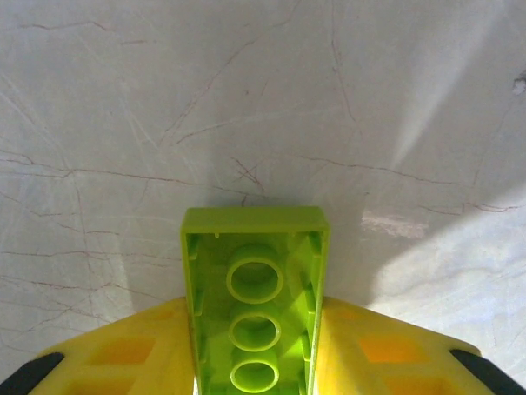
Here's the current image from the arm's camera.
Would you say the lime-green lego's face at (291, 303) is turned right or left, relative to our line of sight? Right
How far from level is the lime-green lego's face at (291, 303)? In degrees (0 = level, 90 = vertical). 2 degrees
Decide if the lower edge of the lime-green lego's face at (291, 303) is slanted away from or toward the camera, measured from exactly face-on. Away
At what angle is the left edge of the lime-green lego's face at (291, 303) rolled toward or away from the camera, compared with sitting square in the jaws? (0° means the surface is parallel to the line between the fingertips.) Toward by 3 degrees
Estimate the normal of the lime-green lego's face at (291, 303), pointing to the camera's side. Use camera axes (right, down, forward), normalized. (0.09, 0.42, -0.90)
